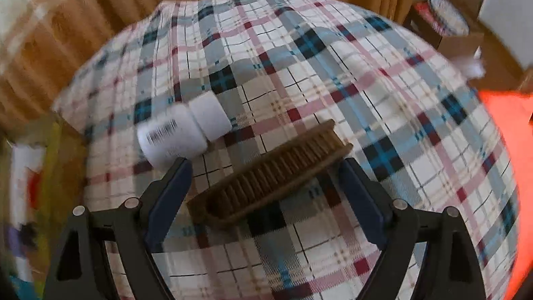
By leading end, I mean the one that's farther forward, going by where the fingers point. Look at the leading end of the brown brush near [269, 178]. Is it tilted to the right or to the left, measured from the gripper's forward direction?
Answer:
to the right
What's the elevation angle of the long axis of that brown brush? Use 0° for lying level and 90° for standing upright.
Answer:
4°
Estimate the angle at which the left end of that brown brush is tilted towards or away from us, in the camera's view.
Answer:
4° towards us
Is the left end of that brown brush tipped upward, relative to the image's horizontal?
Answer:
no
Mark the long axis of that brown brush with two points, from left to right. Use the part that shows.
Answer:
[193, 219] and [341, 129]
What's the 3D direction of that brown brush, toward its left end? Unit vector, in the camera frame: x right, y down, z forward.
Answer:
x=-0.85, y=0.52, z=-0.11
